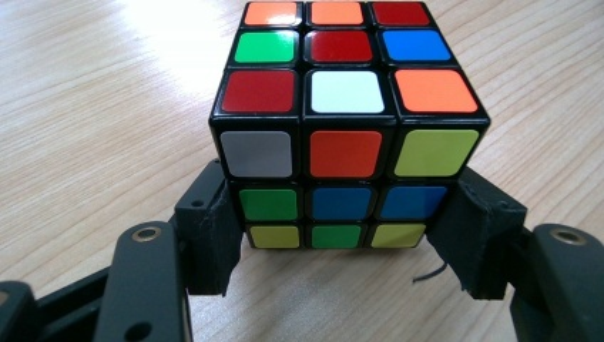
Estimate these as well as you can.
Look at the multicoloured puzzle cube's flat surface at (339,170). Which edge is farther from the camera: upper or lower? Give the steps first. Normal (right, down, forward): x=-0.02, y=0.71, z=-0.70
Result: lower
